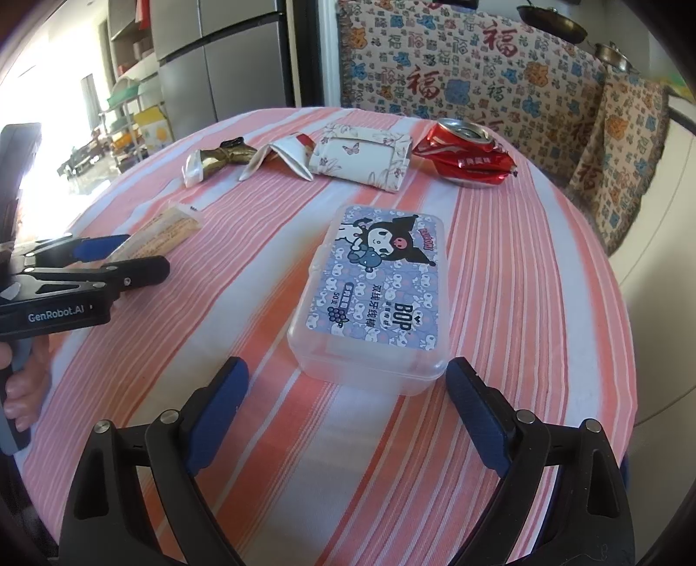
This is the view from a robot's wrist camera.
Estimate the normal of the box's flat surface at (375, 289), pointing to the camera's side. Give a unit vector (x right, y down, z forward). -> (-0.01, -0.64, -0.77)
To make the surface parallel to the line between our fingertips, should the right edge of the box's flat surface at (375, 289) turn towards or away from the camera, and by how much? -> Turn it away from the camera by 1 deg
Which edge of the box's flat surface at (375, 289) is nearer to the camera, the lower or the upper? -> Lower
